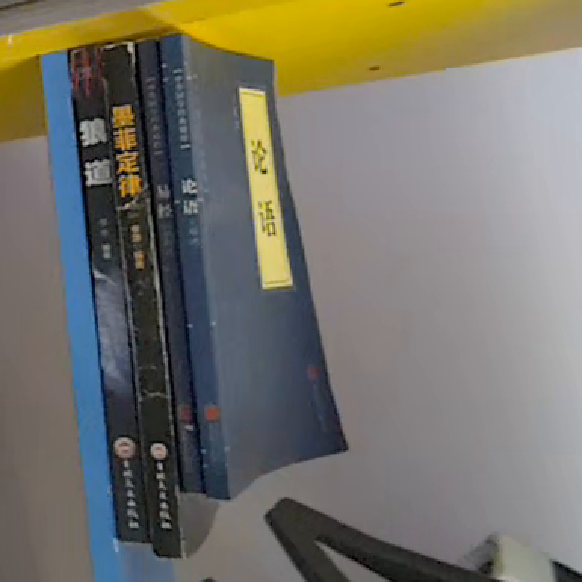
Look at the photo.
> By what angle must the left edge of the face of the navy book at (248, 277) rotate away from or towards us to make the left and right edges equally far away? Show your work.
Normal (right, down, forward): [0.95, -0.11, -0.28]
Result: turn it away from us by 72 degrees
